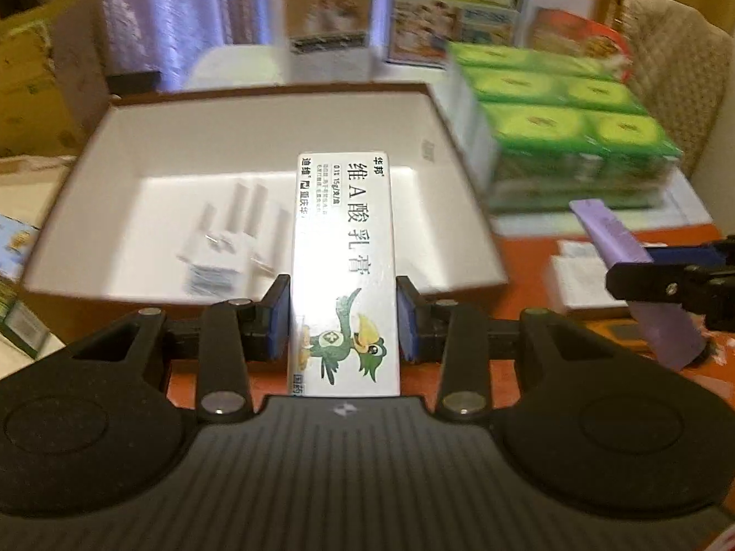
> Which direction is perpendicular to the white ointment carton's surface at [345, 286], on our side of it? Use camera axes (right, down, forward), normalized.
[0.03, -0.34, -0.94]
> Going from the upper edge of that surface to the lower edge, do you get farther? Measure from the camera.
Nope.
